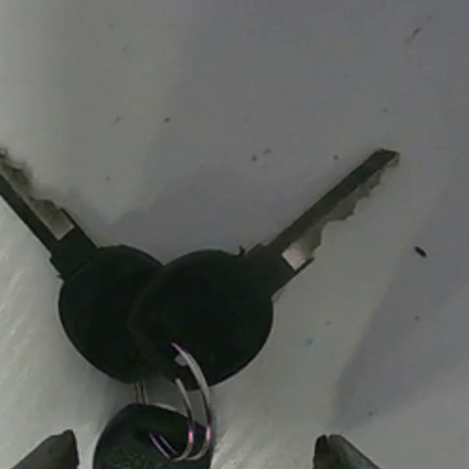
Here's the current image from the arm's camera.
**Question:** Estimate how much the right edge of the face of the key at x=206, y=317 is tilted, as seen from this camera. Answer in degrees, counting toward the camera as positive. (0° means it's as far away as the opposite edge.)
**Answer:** 2

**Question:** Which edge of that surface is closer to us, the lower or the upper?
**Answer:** Upper

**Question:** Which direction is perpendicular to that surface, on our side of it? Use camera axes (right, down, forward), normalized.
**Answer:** x=-0.01, y=0.15, z=-0.99

